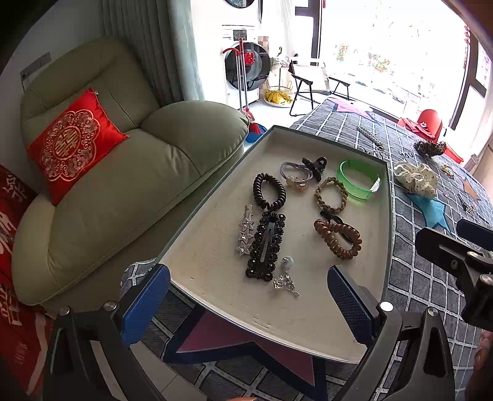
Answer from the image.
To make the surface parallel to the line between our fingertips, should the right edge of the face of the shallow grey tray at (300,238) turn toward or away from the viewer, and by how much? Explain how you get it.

Normal (right, down, forward): [-0.04, -0.64, -0.77]
Line between the fingertips: [1.00, 0.01, 0.00]
Result: turn it away from the viewer by 2 deg

